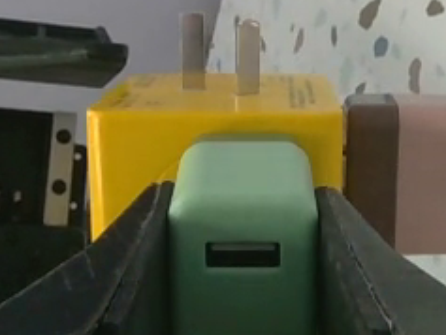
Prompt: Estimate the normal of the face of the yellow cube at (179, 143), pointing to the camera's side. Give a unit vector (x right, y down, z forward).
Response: (-0.08, 0.26, -0.96)

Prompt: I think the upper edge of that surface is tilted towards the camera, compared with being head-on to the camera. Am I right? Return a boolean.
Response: true

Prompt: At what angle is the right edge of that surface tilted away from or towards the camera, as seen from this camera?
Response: 8° towards

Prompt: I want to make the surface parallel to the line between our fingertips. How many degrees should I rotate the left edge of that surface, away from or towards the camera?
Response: turn it 2° towards the camera

